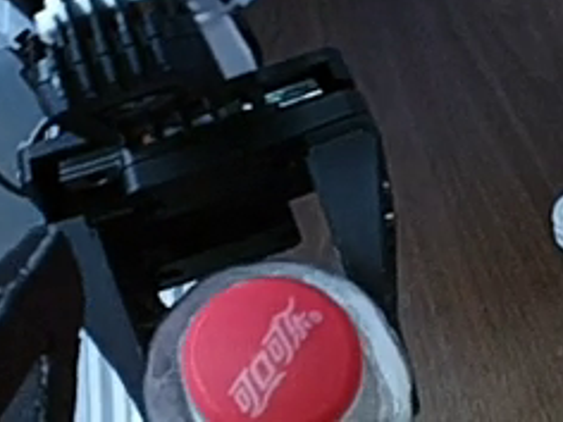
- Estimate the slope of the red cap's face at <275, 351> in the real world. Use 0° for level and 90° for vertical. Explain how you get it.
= Normal (right, down, forward): [-0.09, -0.38, -0.92]
Up: [-0.36, -0.47, -0.81]
Result: 17 degrees
